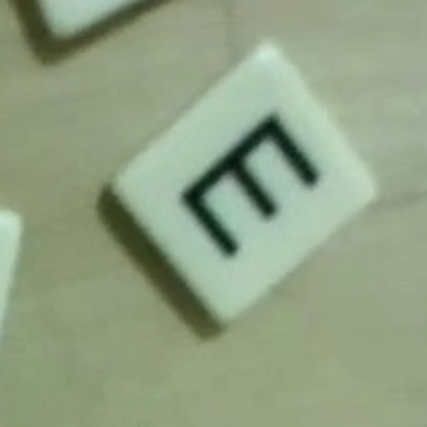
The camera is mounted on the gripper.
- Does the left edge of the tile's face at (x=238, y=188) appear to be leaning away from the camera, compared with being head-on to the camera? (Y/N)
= N
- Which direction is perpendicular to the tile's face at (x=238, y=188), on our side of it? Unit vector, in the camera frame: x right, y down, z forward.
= (0.22, 0.08, -0.97)
